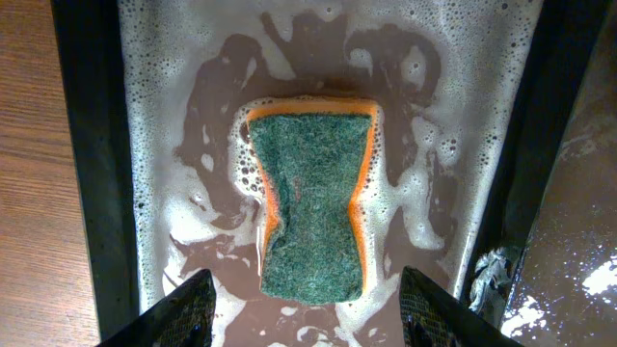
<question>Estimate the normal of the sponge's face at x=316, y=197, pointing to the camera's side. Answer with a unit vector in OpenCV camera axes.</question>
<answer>[-0.14, 0.31, -0.94]</answer>
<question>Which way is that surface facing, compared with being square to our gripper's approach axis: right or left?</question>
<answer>left</answer>
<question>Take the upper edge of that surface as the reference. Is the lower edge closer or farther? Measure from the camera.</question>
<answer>farther</answer>
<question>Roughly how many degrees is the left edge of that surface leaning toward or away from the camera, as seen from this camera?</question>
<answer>away by 7 degrees</answer>
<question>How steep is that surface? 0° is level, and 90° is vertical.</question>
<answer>2 degrees</answer>
